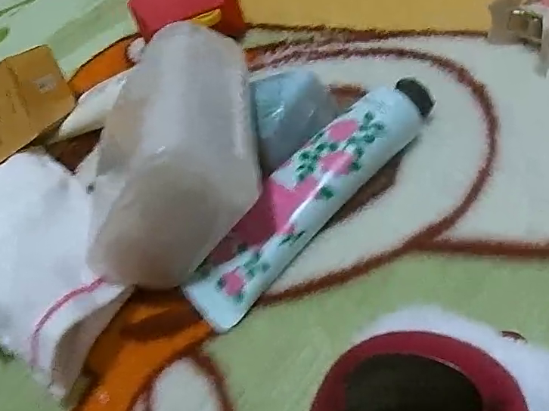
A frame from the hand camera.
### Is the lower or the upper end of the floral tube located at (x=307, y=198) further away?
upper

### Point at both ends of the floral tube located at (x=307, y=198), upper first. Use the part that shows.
(x=420, y=83) and (x=204, y=323)

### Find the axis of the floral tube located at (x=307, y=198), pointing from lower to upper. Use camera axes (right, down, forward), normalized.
[0.65, -0.74, 0.19]

